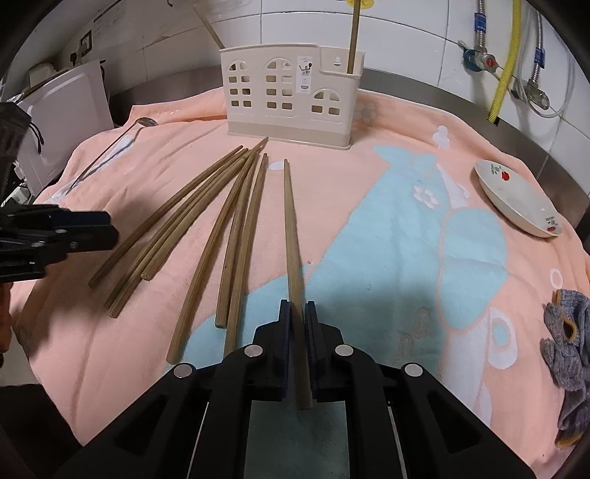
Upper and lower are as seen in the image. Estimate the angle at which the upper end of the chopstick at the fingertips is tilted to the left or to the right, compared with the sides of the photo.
4 degrees left
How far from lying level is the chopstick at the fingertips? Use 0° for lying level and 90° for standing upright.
1 degree
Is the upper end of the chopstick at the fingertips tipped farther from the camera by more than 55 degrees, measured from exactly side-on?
no
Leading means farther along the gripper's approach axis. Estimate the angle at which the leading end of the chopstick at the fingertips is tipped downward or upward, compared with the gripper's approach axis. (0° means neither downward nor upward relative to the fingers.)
34 degrees up
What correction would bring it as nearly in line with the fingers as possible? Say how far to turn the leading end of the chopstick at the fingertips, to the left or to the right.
turn it 4 degrees right
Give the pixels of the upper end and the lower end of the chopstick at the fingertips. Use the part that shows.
285,159 and 304,409
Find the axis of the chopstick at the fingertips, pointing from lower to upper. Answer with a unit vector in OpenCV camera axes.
(-0.06, -0.72, 0.69)
